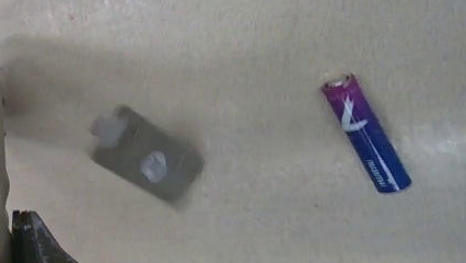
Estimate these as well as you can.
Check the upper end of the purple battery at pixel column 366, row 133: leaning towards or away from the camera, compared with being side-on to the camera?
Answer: Towards the camera
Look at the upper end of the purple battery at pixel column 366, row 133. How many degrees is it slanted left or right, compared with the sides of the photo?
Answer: 28 degrees left
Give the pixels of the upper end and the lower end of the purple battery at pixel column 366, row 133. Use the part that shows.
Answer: column 337, row 78 and column 396, row 191
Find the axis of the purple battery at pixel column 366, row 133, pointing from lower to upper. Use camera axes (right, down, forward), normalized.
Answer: x=-0.43, y=-0.86, z=-0.26
